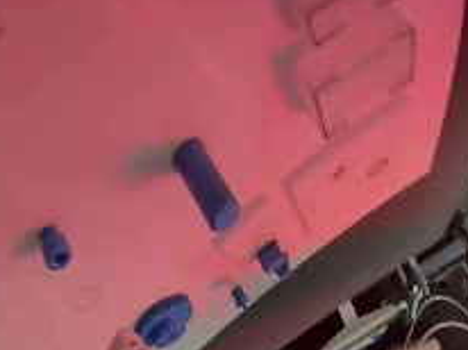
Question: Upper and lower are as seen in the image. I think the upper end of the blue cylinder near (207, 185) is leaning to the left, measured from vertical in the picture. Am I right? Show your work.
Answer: Ends: upper (182, 145); lower (229, 225)
Result: Yes.

